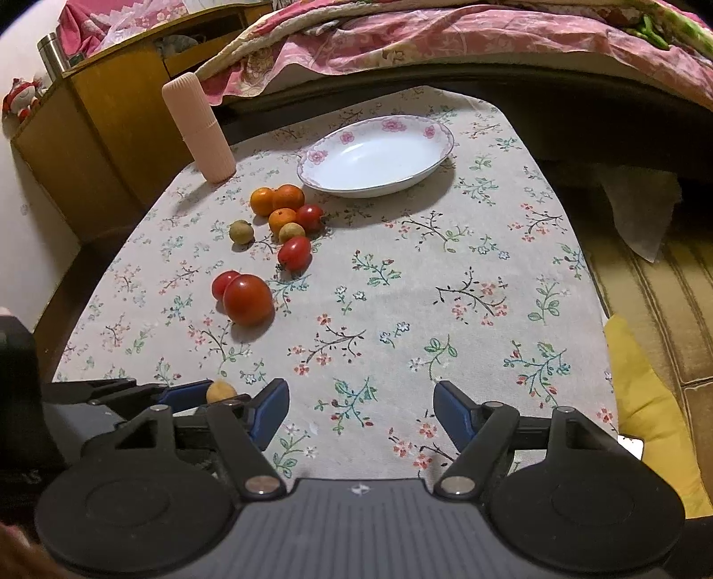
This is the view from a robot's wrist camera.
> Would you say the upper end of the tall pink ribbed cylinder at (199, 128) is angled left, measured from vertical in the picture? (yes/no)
Yes.
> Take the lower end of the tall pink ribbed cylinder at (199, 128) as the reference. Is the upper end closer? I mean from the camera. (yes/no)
Yes.
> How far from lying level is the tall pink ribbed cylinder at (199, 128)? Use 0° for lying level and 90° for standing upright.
88 degrees.
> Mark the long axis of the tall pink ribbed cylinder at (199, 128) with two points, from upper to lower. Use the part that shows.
(175, 78) and (225, 180)
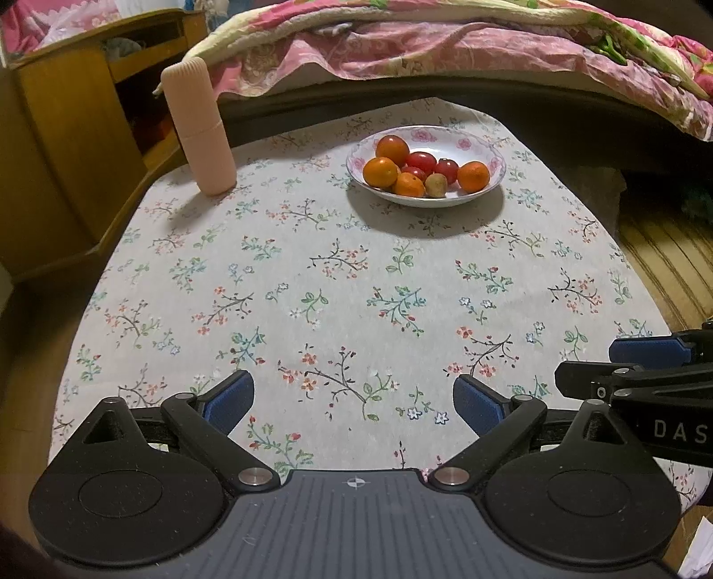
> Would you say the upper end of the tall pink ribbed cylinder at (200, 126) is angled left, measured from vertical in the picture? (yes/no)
Yes.
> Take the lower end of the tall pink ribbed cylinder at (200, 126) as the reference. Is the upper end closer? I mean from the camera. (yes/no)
Yes.
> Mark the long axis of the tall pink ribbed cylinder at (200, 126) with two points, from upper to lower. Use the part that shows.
(181, 61) and (222, 193)
